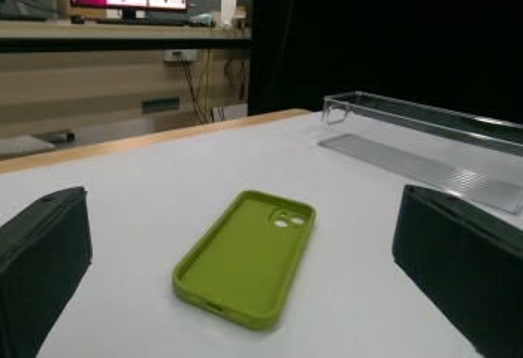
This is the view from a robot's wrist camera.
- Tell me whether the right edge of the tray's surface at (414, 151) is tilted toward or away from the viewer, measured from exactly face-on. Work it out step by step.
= Normal (right, down, forward): [-0.67, 0.26, -0.69]
Result: Toward
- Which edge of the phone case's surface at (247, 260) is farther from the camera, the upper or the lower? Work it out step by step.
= Normal (right, down, forward): [0.13, -0.89, -0.44]
Result: Upper
